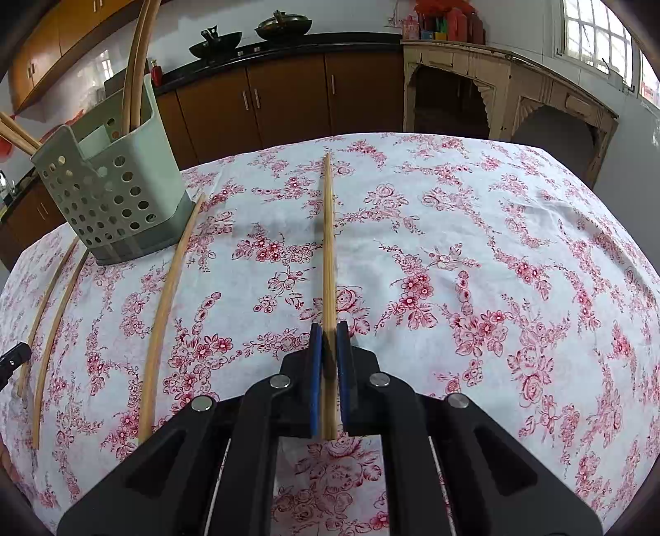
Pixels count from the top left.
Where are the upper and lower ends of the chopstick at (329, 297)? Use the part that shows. (328, 152) and (330, 440)
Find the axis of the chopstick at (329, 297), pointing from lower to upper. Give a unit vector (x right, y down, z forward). [-0.01, -0.75, 0.66]
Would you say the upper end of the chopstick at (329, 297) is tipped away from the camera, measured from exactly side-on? Yes
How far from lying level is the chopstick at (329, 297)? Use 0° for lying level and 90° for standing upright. 1 degree
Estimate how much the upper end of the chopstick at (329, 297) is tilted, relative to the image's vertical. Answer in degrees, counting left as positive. 1
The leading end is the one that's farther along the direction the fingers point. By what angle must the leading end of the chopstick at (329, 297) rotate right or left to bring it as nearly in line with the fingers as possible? Turn it 1 degree right
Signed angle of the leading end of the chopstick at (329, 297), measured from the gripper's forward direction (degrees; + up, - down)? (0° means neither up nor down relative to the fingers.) 34
